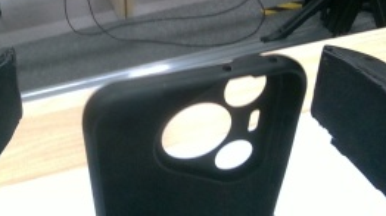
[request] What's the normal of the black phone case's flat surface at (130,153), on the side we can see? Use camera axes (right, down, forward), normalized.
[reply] x=0.38, y=0.60, z=-0.70
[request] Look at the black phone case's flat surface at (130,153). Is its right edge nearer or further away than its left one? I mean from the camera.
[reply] further away
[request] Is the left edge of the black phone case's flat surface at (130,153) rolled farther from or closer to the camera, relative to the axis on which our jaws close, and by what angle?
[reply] 14 deg closer
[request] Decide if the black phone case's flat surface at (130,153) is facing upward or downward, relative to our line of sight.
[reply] down
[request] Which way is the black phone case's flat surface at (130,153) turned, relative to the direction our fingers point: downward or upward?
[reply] down
